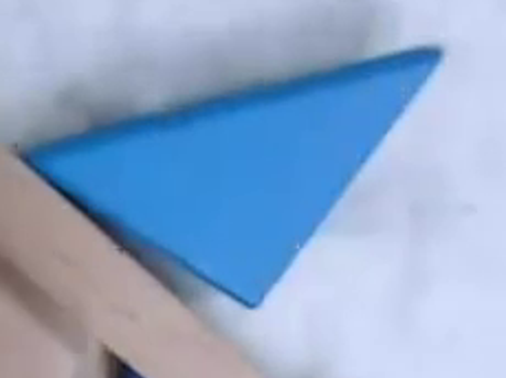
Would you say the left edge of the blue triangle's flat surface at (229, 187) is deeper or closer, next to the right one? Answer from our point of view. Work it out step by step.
Normal (right, down, forward): x=0.24, y=0.19, z=-0.95
Result: closer
